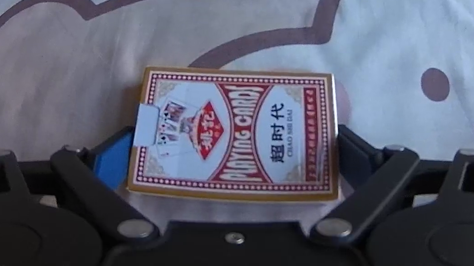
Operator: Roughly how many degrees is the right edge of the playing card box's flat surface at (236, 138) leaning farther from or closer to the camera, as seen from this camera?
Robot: closer by 1 degree
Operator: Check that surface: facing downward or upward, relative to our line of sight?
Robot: up
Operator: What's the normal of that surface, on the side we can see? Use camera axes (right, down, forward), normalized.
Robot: x=-0.02, y=-0.26, z=-0.97
